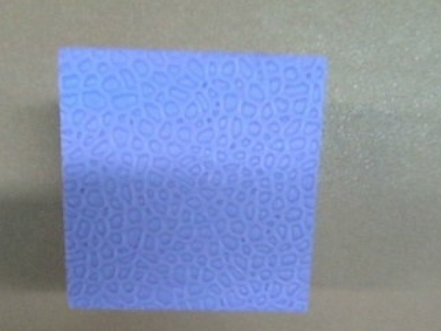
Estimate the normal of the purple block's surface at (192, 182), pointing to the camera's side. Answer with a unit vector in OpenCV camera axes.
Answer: [0.03, -0.02, -1.00]
